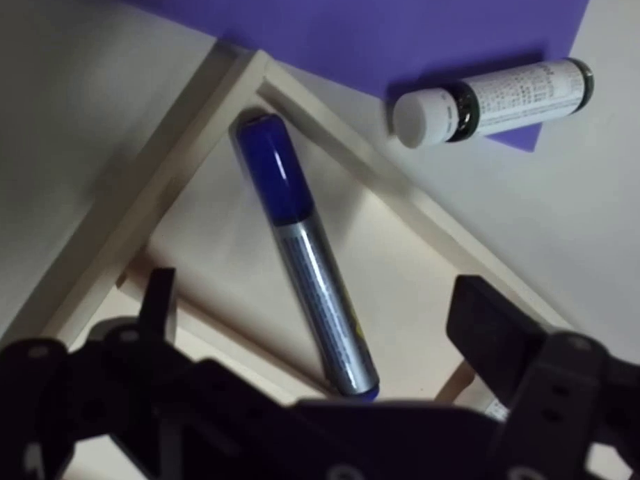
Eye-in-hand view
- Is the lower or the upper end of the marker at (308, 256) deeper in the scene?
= Lower
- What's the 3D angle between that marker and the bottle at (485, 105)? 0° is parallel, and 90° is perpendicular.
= 78 deg
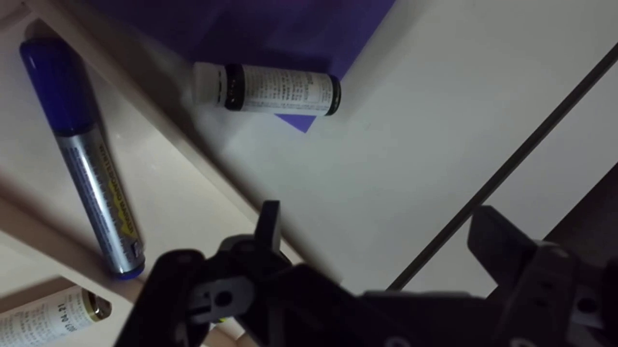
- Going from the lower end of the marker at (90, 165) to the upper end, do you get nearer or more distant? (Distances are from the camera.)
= Nearer
